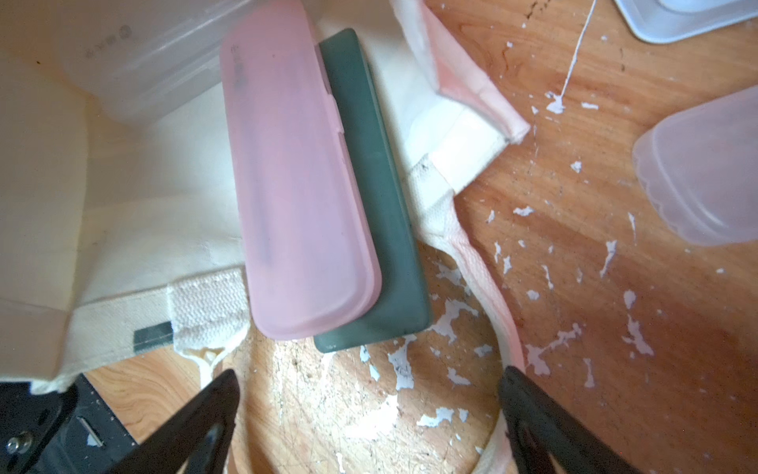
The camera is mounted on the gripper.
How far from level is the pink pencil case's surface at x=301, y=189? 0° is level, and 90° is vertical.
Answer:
2°
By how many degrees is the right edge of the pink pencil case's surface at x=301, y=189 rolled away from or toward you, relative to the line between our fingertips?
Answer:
toward me by 12°
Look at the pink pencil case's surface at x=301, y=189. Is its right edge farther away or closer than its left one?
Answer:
closer
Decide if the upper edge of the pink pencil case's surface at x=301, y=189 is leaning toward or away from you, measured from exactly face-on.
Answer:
away from me
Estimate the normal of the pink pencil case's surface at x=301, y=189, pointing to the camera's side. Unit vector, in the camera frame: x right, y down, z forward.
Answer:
x=-0.18, y=-0.19, z=-0.96
